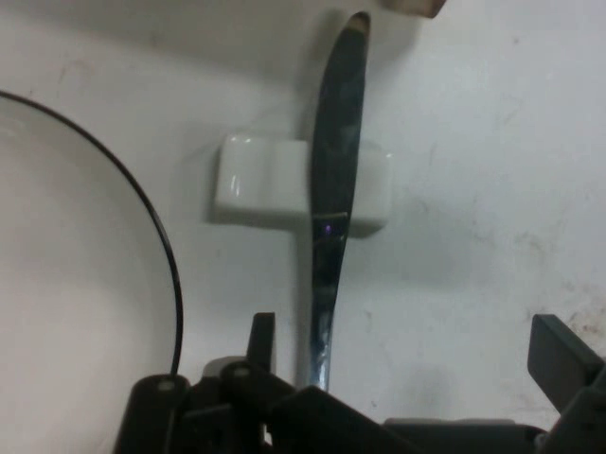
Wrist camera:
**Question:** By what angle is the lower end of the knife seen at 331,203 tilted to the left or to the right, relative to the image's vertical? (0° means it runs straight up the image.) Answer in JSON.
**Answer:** {"direction": "left", "degrees": 5}

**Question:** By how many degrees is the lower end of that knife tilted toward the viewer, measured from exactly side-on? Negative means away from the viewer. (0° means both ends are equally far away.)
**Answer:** 0

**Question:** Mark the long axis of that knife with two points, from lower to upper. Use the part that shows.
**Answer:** 316,389 and 347,11

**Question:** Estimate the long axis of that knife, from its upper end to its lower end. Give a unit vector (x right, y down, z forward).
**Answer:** (-0.08, 1.00, 0.05)

